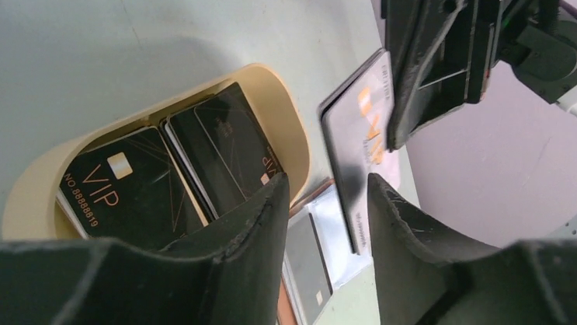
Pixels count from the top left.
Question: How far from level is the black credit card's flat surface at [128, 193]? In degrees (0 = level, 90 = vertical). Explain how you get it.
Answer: Normal (right, down, forward): (0.83, -0.16, -0.53)
Up: (0.81, -0.21, -0.55)
Result: 3°

